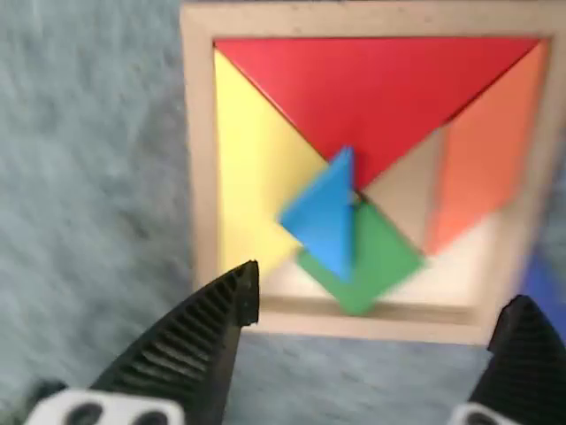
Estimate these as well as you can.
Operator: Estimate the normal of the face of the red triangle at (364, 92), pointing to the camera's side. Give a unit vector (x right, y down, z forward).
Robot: x=-0.09, y=0.38, z=-0.92
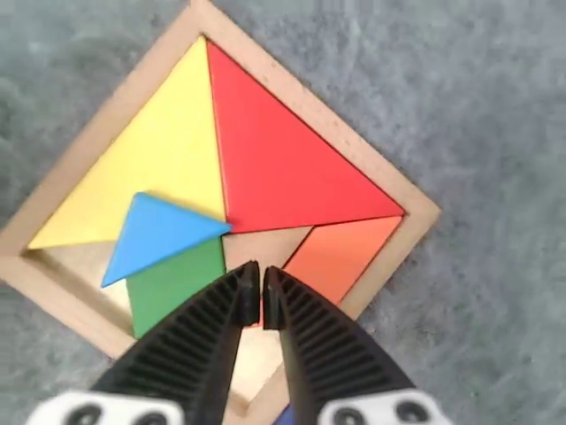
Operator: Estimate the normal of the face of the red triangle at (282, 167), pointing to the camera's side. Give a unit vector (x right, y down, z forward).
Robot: x=0.13, y=0.08, z=-0.99
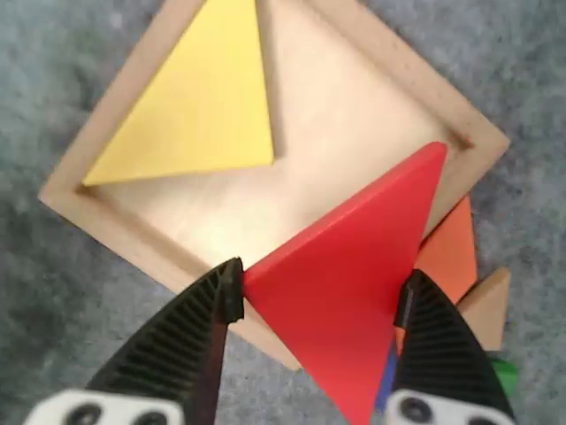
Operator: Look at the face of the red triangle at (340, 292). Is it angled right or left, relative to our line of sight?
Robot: right
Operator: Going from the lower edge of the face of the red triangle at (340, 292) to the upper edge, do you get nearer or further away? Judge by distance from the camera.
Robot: nearer
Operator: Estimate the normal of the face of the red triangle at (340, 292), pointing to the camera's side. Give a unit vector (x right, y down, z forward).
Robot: x=0.23, y=0.41, z=-0.89
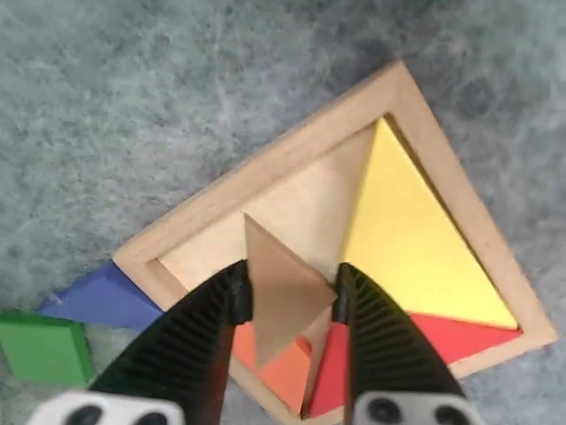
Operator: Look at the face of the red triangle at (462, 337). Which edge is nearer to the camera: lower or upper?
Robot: the upper edge
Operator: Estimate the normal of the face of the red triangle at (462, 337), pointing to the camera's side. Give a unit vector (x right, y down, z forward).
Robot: x=0.03, y=0.46, z=-0.89
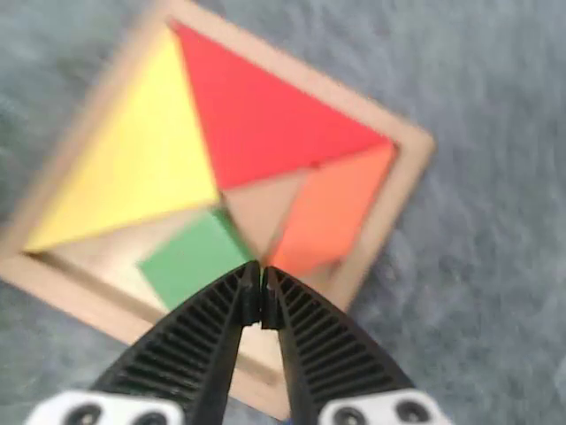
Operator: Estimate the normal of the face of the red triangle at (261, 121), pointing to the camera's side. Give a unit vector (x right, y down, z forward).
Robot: x=0.07, y=-0.07, z=-1.00
